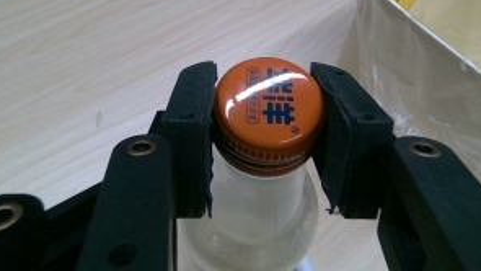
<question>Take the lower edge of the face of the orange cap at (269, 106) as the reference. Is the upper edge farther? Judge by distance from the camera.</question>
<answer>yep</answer>
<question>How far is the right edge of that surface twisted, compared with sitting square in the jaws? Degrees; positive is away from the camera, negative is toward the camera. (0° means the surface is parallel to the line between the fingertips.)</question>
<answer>0</answer>
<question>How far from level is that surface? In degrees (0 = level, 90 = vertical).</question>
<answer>4°</answer>
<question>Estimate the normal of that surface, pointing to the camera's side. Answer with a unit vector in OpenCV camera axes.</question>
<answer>(0.01, -0.48, -0.88)</answer>
